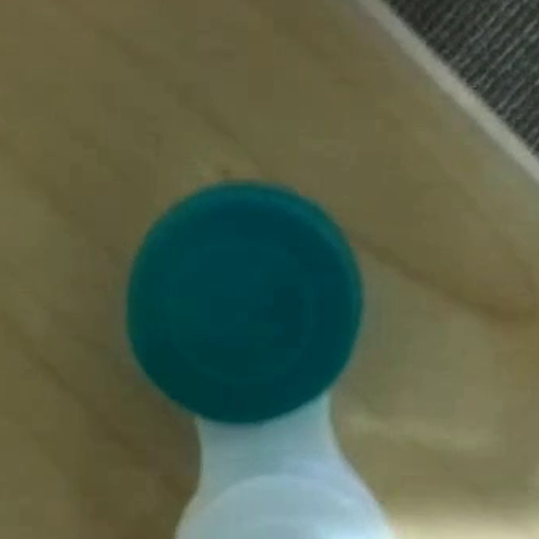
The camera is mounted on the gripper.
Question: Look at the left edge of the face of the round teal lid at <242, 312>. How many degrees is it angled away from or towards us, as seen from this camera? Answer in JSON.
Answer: {"direction": "towards", "degrees": 1}

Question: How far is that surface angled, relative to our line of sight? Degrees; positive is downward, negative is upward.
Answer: 10

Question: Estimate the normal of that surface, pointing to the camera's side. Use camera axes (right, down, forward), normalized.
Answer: (0.04, 0.13, -0.99)

